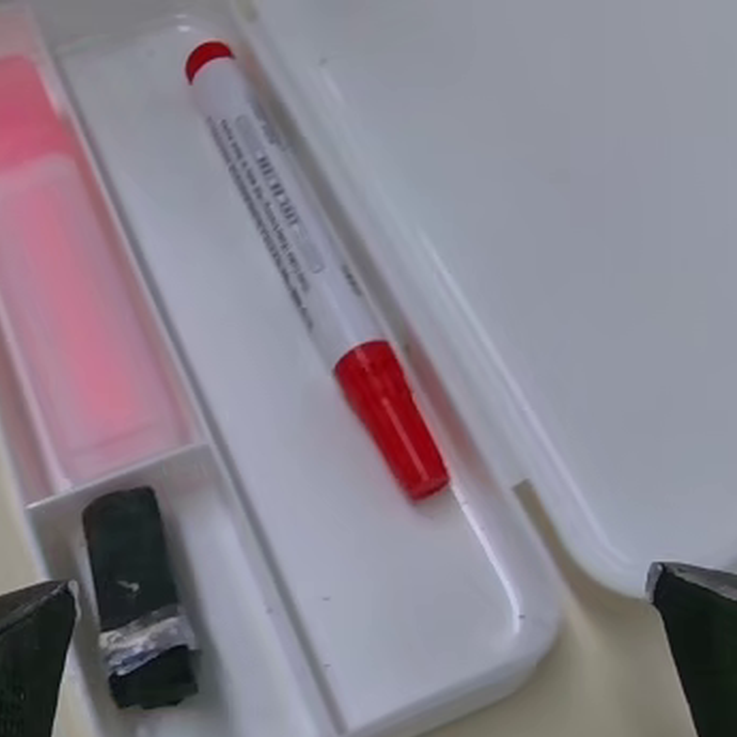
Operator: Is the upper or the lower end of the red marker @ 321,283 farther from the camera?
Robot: Upper.
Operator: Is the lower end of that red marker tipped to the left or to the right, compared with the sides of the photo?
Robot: Right.
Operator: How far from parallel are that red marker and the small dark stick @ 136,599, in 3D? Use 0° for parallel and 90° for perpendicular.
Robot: 11°.
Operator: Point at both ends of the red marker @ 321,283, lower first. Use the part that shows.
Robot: 431,495 and 197,47
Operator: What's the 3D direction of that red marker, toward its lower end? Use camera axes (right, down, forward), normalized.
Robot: [0.42, 0.80, -0.43]
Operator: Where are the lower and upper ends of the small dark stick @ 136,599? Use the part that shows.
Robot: 154,709 and 119,491
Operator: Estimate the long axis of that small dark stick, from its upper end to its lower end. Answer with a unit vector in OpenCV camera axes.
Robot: [0.26, 0.81, -0.52]
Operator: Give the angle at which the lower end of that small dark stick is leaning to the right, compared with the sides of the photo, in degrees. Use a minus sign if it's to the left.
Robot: 9
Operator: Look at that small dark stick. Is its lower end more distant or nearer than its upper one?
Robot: Nearer.
